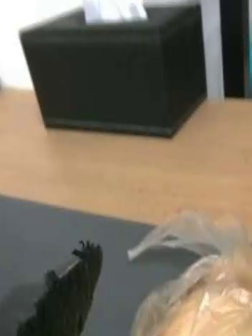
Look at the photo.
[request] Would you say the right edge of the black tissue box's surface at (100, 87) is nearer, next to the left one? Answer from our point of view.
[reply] yes
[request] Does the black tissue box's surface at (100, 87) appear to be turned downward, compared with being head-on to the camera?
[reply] yes
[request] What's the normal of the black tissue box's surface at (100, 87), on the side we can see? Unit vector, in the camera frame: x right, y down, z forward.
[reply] x=-0.50, y=0.45, z=-0.74
